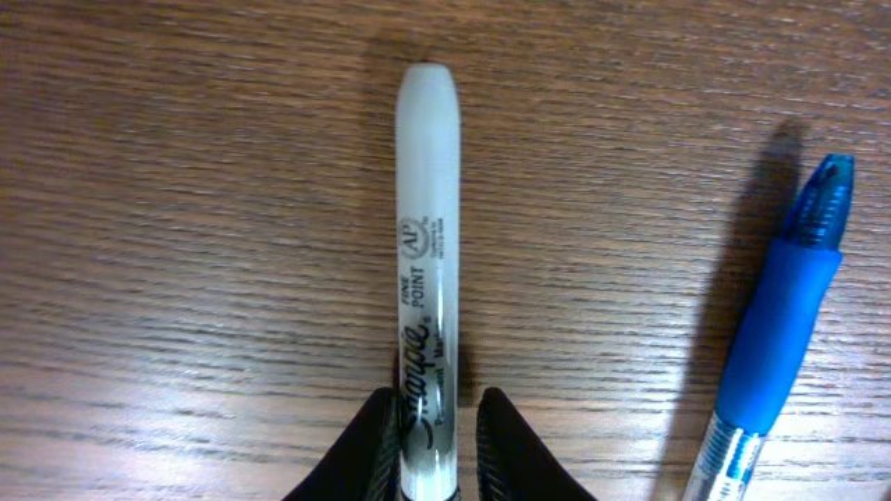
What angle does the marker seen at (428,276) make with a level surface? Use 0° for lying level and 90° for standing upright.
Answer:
2°
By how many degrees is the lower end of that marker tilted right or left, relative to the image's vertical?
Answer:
0°
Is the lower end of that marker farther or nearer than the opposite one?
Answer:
Farther
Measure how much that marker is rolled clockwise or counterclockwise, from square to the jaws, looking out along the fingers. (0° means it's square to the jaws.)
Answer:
0°
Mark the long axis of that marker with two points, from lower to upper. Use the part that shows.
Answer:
(428,500) and (428,63)
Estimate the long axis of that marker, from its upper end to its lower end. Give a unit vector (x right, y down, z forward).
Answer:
(-0.01, 0.96, 0.26)
